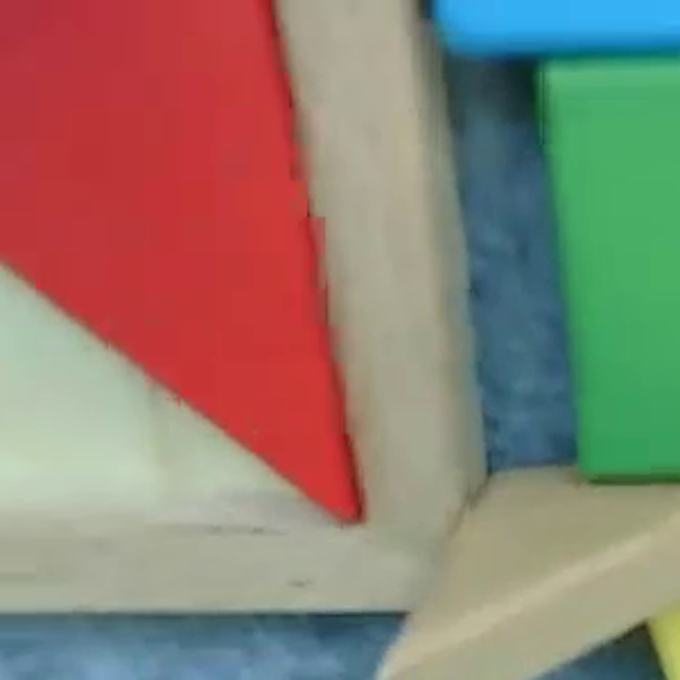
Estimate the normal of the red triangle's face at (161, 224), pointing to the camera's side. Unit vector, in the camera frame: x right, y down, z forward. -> x=-0.30, y=0.29, z=-0.91
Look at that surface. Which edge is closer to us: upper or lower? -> upper
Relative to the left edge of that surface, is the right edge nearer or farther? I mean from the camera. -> nearer
